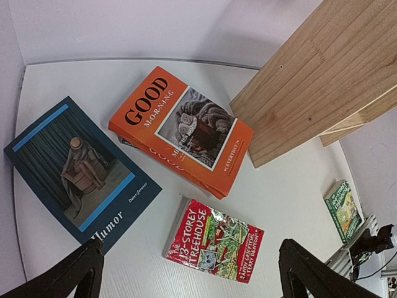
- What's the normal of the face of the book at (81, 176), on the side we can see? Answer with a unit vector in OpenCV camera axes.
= (0.39, -0.37, -0.84)
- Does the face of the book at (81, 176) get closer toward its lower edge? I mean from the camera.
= Yes
